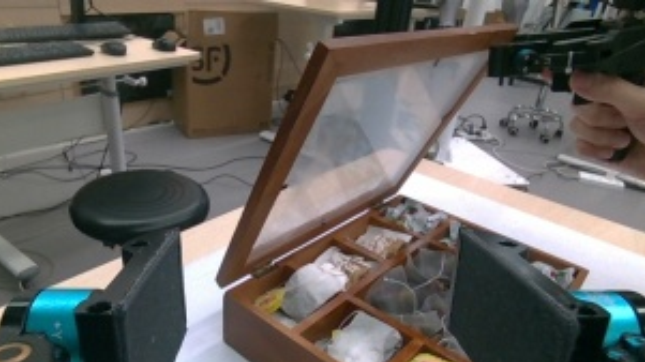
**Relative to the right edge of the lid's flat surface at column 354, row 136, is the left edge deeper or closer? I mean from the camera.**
Closer

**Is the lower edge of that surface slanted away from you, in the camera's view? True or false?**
True

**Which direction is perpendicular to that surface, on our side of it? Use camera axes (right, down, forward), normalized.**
[0.69, 0.63, -0.36]

